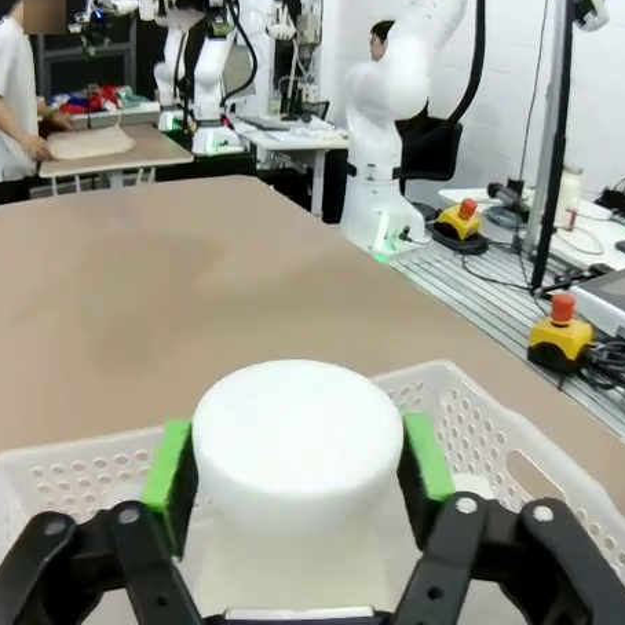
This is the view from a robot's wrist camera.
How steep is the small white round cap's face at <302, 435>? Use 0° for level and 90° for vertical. 5°
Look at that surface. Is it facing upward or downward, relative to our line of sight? Up
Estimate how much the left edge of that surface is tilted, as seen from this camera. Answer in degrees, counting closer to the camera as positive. -1
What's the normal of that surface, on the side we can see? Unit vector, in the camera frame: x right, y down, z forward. x=0.00, y=-0.91, z=-0.42
